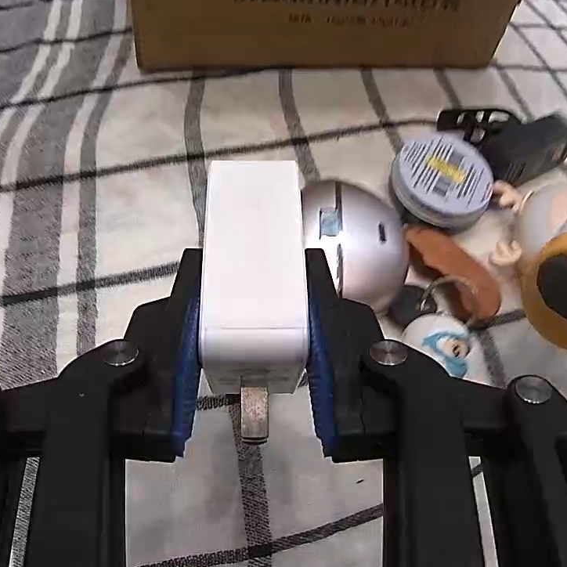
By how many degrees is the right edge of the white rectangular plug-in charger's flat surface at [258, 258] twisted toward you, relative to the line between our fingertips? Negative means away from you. -1
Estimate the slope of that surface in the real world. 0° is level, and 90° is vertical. 3°
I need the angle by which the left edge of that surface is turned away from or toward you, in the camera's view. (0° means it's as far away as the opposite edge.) Toward me by 2°
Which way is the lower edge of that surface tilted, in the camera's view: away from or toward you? Toward me
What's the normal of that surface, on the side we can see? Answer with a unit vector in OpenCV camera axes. x=0.08, y=-0.44, z=-0.89
